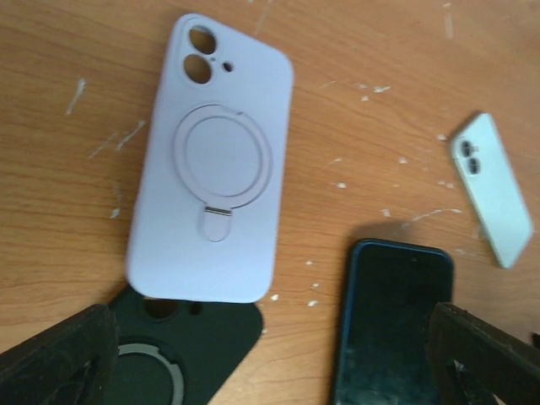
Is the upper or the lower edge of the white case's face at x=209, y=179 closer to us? the lower edge
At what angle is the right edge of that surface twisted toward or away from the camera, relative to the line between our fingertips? 31° away from the camera
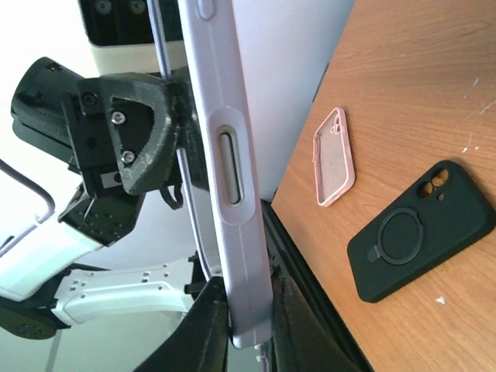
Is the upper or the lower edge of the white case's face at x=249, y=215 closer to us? the upper edge
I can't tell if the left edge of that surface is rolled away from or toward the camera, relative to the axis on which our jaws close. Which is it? toward the camera
